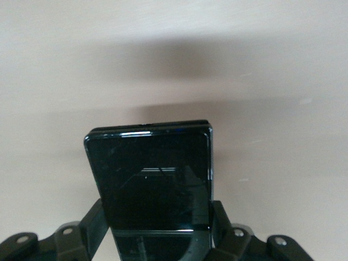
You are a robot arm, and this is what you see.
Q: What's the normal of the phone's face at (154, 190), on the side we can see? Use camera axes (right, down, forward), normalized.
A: [-0.05, 0.37, -0.93]
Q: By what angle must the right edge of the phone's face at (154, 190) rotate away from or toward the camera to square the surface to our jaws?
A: turn it 3 degrees away from the camera
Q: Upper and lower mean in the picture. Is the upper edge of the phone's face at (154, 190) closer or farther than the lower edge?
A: closer
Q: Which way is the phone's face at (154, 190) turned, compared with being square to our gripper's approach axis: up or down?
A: down
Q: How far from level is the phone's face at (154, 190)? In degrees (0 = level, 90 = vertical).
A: 2 degrees
